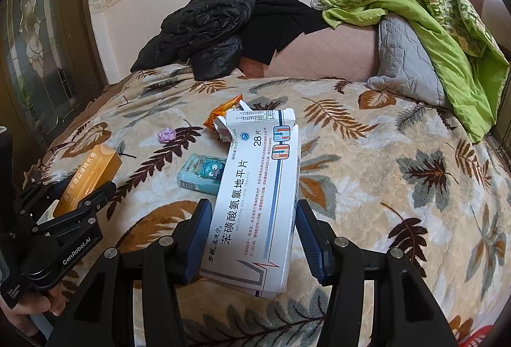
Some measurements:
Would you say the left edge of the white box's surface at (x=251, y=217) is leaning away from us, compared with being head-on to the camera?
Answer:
yep
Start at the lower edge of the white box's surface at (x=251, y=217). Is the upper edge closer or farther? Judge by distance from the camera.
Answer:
farther
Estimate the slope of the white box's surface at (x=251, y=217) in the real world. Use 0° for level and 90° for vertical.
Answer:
20 degrees
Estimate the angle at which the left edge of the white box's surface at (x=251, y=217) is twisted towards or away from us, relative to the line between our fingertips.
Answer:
15 degrees away from us
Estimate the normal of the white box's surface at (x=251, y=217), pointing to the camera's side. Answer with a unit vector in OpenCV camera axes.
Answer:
x=-0.24, y=-0.44, z=-0.86
